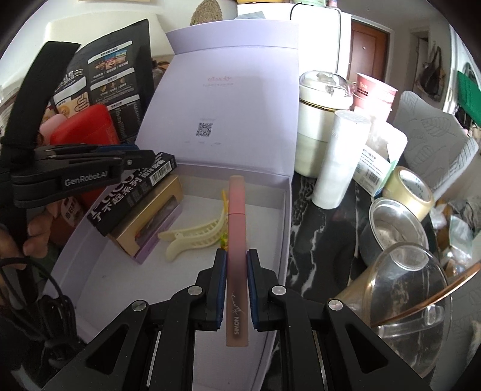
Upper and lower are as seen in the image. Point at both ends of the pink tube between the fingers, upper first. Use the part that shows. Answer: (235, 175) and (238, 347)
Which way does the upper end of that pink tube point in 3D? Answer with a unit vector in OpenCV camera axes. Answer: [-0.02, -0.78, 0.62]
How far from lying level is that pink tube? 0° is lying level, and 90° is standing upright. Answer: 5 degrees
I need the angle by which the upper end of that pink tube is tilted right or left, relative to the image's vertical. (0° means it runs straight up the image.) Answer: left by 1 degree
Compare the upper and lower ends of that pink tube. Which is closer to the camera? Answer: lower
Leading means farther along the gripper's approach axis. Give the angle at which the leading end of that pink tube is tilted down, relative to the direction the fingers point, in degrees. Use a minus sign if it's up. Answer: -40
